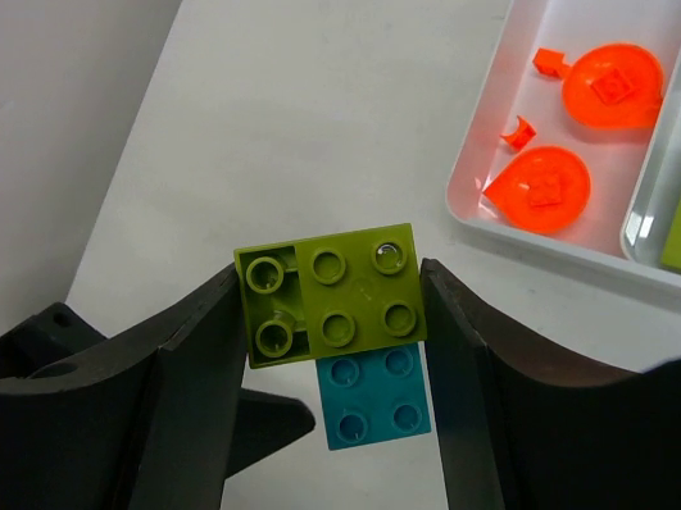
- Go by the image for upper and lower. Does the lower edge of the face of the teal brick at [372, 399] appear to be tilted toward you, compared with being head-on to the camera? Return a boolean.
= false
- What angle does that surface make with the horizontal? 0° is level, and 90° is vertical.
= 36 degrees
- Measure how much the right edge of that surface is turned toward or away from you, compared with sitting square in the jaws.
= 2 degrees toward
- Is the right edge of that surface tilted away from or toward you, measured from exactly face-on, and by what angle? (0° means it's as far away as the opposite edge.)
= 1 degree toward
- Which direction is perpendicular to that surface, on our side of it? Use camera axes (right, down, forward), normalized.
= [-0.08, 0.10, -0.99]
